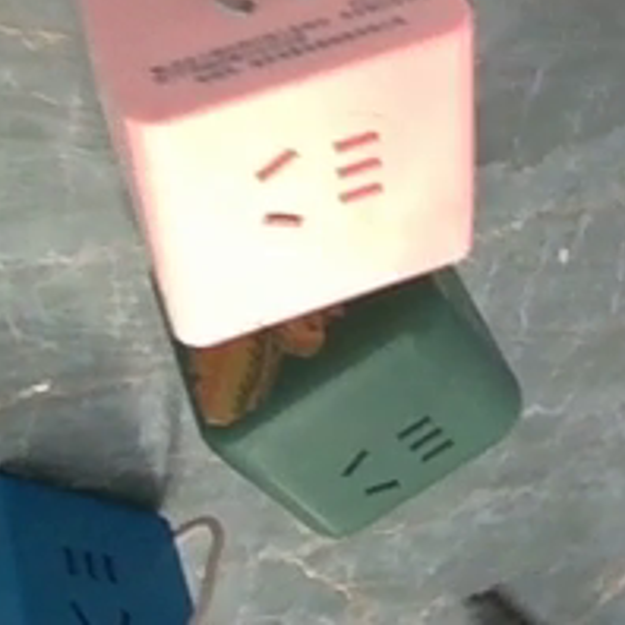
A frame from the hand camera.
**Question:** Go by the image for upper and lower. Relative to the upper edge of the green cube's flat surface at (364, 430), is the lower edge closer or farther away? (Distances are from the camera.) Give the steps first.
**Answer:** Normal (right, down, forward): (0.32, 0.73, -0.61)
Result: Farther away

